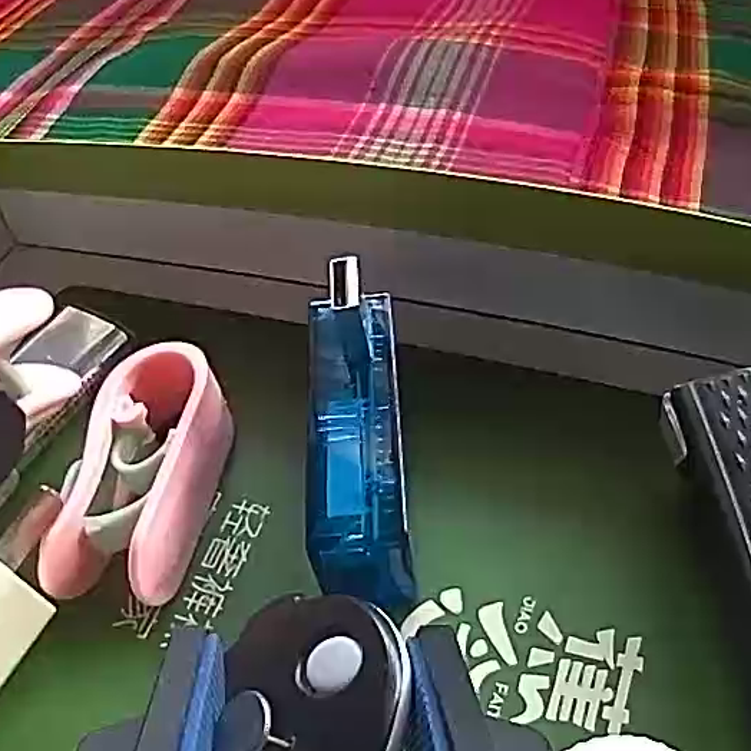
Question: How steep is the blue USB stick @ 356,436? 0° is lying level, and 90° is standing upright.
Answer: 14°

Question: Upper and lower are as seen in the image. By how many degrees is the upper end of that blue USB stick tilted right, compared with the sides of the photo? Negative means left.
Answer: -2

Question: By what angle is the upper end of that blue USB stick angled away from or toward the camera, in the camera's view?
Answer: away by 25°

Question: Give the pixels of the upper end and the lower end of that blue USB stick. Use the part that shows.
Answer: 350,256 and 360,616

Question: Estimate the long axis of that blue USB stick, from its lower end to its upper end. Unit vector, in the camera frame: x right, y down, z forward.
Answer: [-0.04, -0.88, 0.47]

